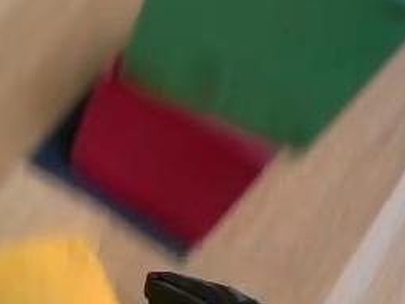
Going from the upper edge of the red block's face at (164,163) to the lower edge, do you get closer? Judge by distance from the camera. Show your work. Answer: Normal (right, down, forward): [-0.41, 0.60, -0.69]
Result: No
